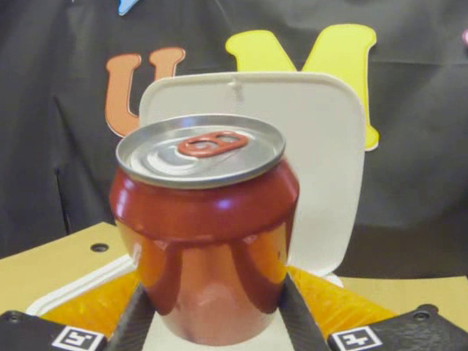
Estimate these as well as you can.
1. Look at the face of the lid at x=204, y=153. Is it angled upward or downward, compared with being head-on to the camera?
Upward.
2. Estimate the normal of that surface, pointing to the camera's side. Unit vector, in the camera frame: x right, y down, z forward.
(-0.02, -0.81, -0.59)
